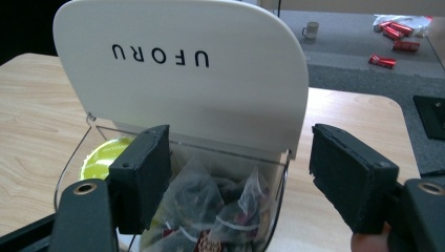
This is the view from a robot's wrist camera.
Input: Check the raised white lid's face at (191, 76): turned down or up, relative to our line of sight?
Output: down
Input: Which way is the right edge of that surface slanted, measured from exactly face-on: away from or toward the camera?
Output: toward
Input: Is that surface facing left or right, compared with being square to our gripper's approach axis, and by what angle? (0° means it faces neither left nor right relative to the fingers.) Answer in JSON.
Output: {"direction": "left", "degrees": 18}
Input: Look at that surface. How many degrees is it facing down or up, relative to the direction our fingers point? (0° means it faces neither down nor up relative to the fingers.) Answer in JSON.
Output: {"direction": "down", "degrees": 23}
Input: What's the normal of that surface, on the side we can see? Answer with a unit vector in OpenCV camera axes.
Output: x=-0.29, y=0.63, z=-0.72
